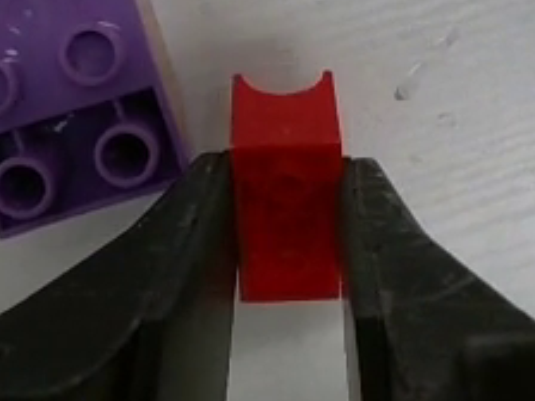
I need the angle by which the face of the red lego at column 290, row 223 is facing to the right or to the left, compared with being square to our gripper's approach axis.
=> 5 deg right
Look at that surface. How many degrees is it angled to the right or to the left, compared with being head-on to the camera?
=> 2 deg right
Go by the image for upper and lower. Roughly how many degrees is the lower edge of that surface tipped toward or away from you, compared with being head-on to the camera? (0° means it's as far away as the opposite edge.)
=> 25 deg away
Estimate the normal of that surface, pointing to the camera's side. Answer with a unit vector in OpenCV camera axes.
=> x=0.02, y=0.41, z=-0.91
